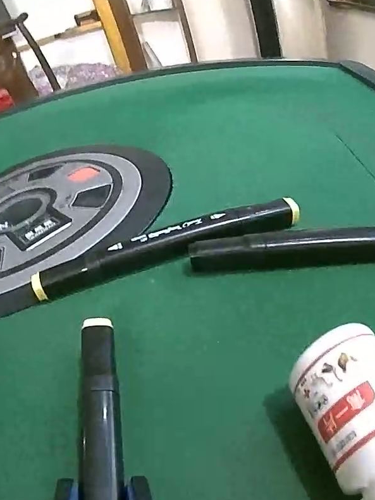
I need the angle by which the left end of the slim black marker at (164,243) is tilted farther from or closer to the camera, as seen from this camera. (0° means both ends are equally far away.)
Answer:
Closer to the camera by 4 degrees
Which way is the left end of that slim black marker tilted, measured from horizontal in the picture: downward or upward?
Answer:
Downward
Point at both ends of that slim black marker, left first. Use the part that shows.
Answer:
(33,291) and (297,205)
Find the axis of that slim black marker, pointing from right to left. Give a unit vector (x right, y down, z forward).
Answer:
x=-0.94, y=0.32, z=-0.11
